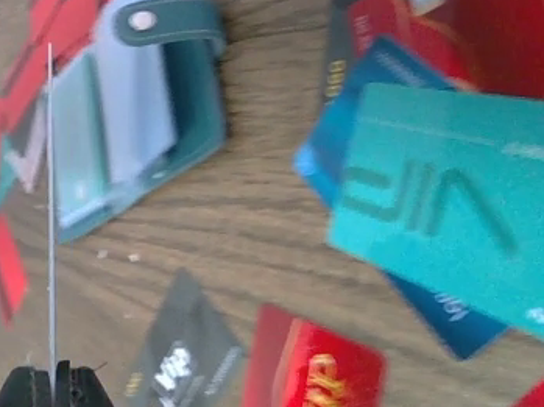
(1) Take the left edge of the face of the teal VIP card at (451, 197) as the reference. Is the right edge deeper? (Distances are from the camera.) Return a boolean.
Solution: false
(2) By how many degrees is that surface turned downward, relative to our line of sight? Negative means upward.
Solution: -4
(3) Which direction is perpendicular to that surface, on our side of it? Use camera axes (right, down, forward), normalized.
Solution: x=-0.74, y=-0.06, z=-0.67
